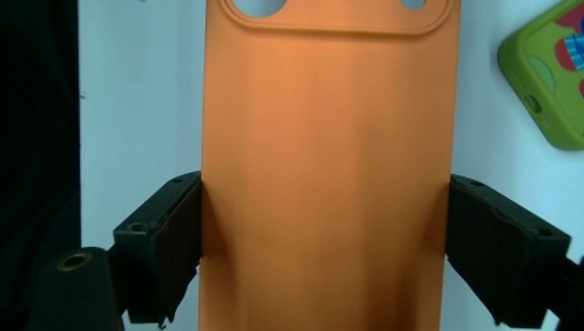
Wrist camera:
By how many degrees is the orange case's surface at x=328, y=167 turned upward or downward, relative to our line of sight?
down by 3°
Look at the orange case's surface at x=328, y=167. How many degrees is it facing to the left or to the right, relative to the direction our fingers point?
right by 1°
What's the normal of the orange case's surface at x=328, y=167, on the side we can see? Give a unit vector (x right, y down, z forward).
[0.02, 0.04, -1.00]
